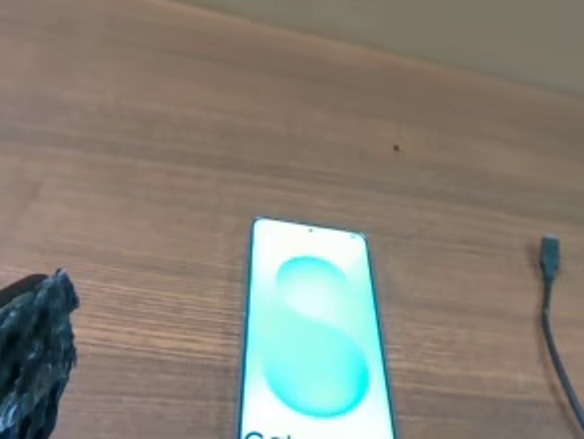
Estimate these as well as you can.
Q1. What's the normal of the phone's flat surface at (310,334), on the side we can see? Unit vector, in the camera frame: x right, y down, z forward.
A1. (0.23, -0.72, -0.65)

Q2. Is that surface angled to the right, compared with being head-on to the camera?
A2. yep

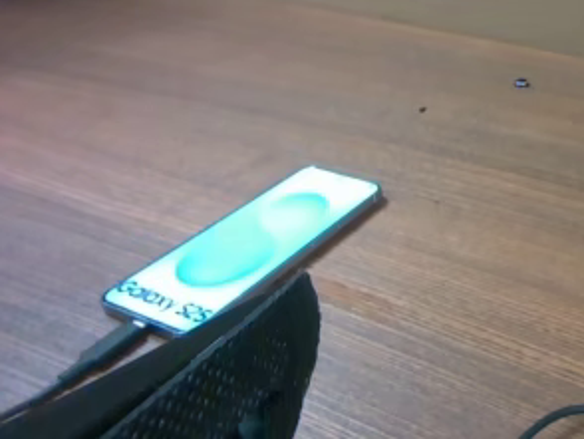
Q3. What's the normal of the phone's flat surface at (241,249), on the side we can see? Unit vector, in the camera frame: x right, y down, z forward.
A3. (-0.20, -0.82, -0.54)

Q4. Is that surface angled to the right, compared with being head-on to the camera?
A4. nope

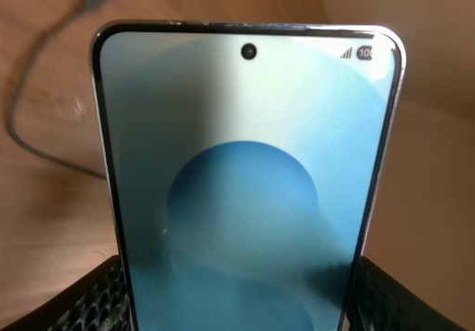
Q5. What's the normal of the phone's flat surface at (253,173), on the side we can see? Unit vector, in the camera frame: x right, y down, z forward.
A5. (0.00, 0.35, -0.94)

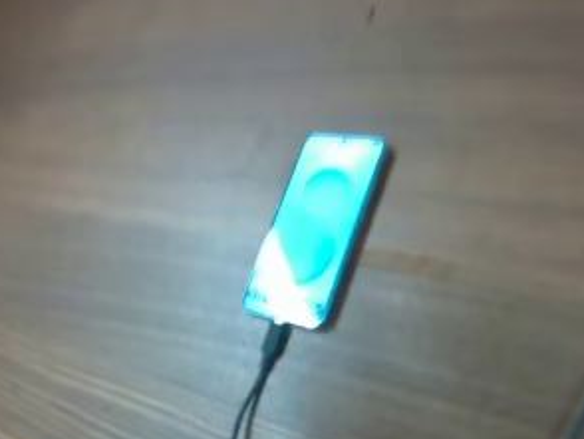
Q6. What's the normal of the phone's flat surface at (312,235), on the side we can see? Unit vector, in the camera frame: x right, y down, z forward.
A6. (-0.45, -0.45, -0.77)

